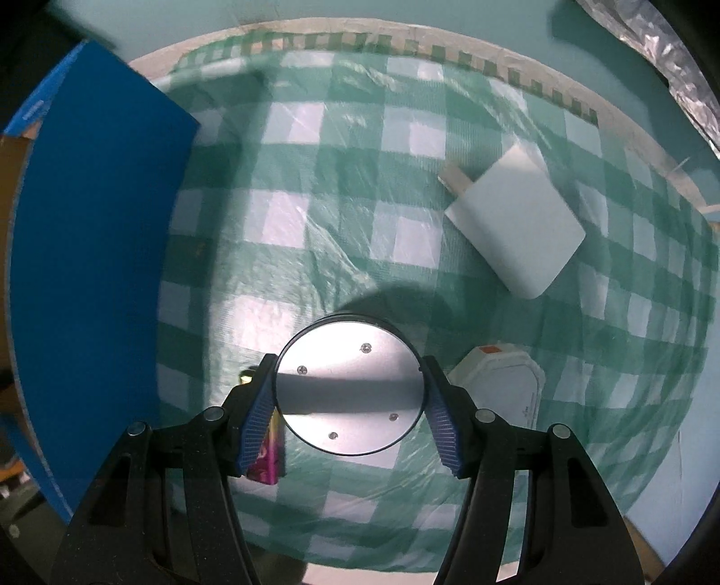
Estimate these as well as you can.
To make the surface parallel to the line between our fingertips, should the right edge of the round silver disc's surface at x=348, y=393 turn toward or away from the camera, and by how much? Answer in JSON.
{"turn": "away", "degrees": 2}

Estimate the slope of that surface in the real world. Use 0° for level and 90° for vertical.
4°.

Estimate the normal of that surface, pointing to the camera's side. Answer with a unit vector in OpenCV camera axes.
x=0.01, y=0.03, z=-1.00

